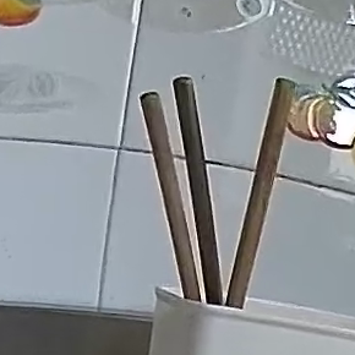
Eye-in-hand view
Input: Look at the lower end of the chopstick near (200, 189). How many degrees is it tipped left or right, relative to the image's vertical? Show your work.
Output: Ends: lower (215, 303); upper (182, 76)
Result: 8 deg right
